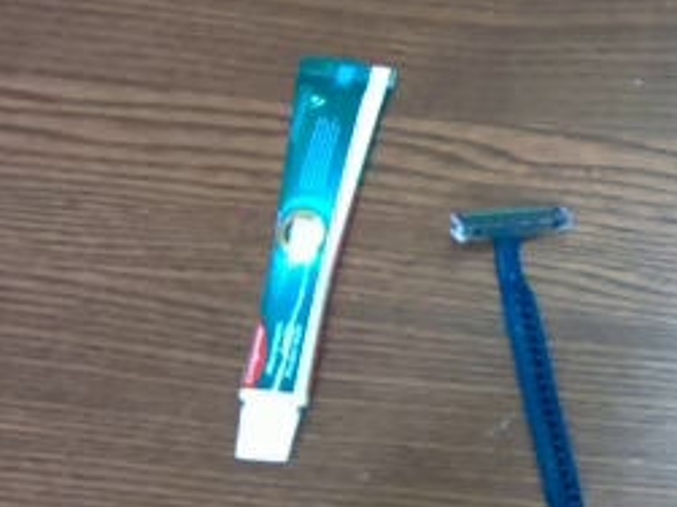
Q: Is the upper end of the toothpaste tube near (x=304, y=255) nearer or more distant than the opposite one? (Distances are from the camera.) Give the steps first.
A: Ends: upper (x=345, y=55); lower (x=262, y=461)
Axis, lower to upper (right, down, forward): [0.17, -0.96, 0.22]
Result: more distant
